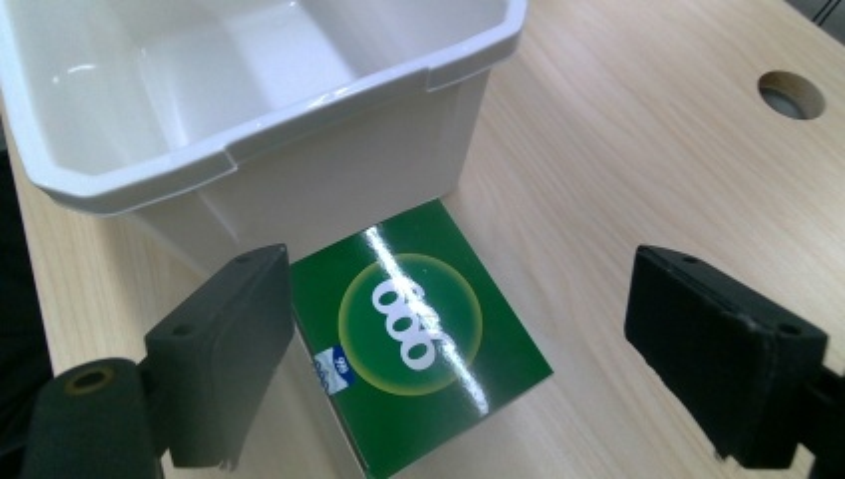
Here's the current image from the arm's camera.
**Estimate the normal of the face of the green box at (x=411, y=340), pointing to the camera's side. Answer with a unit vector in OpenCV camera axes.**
(0.04, -0.42, -0.91)

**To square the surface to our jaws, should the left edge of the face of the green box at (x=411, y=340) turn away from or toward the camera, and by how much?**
Turn it 2° away from the camera

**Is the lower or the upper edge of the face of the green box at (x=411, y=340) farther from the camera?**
The upper edge

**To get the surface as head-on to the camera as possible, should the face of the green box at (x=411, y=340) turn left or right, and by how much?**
Turn it 1° left

